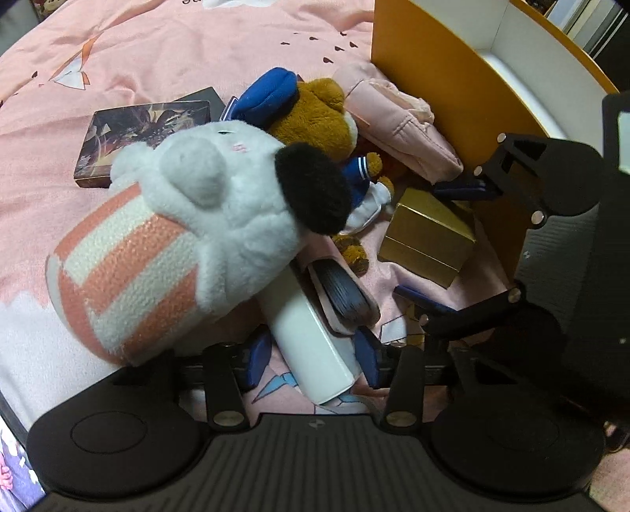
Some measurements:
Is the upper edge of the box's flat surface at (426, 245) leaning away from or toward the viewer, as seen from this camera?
Toward.

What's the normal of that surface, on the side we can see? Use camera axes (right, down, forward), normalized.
(-0.28, 0.39, -0.87)

